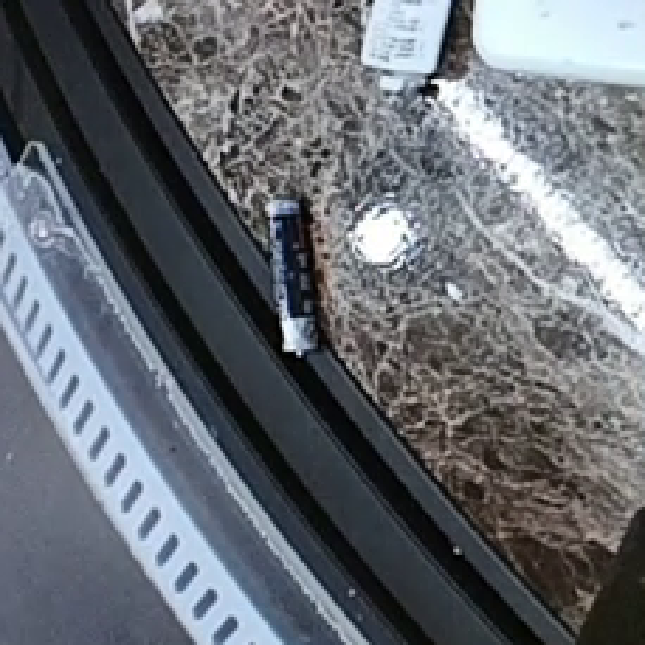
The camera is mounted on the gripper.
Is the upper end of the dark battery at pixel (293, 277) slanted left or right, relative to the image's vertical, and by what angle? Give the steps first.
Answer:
Ends: upper (285, 200); lower (302, 353)
Result: 6° left
